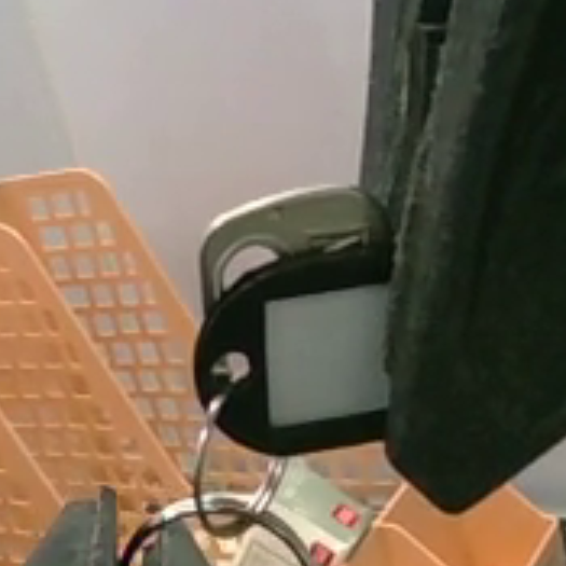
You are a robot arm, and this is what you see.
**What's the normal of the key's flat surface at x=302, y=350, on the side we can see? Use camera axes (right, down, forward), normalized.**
x=0.18, y=0.38, z=-0.91

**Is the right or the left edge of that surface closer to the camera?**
left

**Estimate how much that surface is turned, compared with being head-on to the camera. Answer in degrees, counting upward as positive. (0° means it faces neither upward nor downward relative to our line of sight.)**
-26

